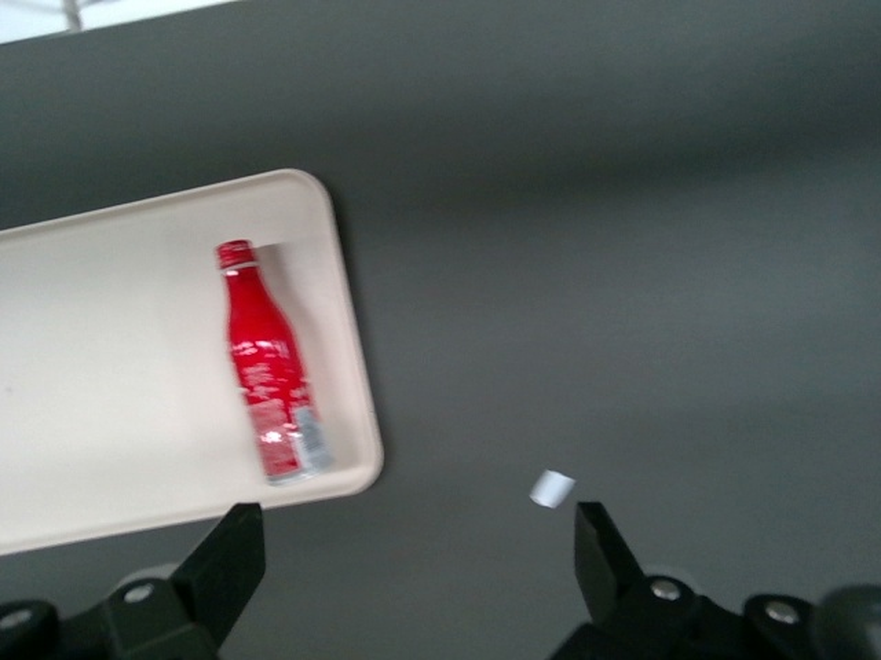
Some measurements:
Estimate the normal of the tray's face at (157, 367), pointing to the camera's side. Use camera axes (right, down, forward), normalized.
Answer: x=-0.05, y=0.04, z=-1.00
